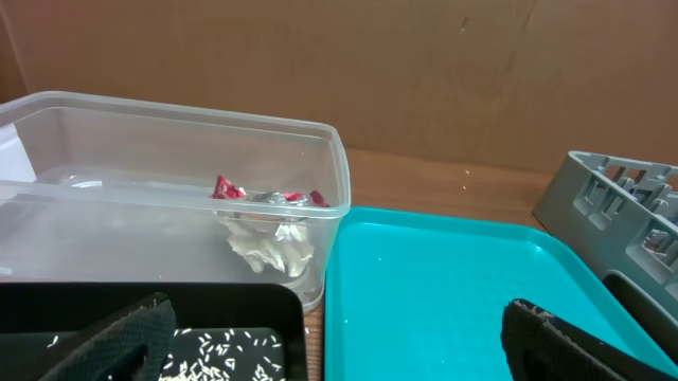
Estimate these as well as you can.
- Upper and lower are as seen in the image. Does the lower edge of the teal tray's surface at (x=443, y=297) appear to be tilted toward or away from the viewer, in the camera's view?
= toward
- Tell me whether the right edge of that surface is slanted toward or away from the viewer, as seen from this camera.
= away
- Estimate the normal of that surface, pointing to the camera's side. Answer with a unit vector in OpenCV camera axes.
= x=0.15, y=-0.85, z=-0.51
